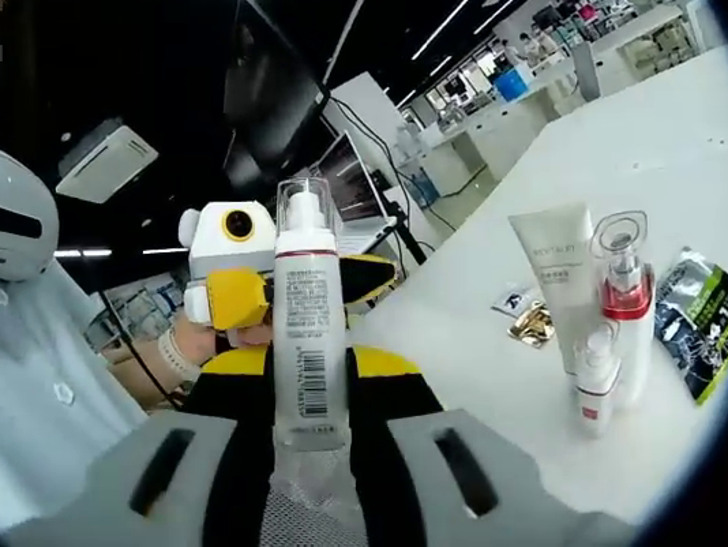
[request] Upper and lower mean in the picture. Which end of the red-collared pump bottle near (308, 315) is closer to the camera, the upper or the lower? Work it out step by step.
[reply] Ends: lower (313, 451); upper (305, 177)
Axis, upper to lower (right, down, forward): (0.09, 0.96, -0.27)
Result: the lower end
